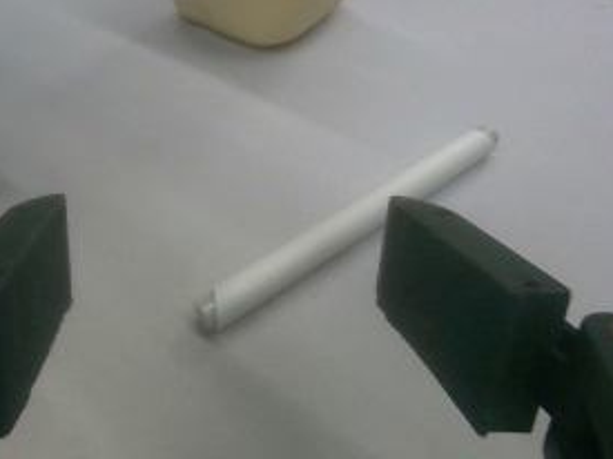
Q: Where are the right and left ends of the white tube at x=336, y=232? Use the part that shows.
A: x=494, y=131 and x=198, y=320
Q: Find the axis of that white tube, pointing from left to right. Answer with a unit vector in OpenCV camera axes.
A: [0.72, -0.46, 0.52]
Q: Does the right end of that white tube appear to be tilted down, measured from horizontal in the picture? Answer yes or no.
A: no
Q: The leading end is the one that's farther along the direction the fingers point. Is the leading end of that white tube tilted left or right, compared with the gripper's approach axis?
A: right
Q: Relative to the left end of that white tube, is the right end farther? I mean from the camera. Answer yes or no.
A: yes
